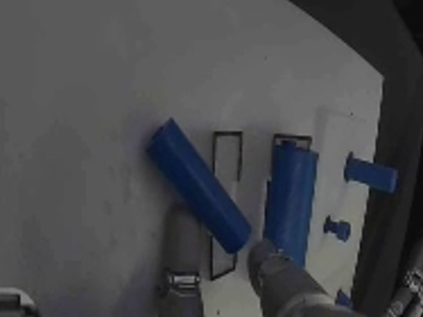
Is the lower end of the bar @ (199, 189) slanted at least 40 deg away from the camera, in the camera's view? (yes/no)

no

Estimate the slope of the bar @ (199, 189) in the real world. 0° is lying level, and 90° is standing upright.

14 deg

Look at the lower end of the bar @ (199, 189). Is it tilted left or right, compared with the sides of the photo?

right

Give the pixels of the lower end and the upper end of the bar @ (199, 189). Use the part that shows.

(242, 247) and (155, 130)

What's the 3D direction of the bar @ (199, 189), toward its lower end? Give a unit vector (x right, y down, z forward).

x=0.61, y=0.72, z=0.33

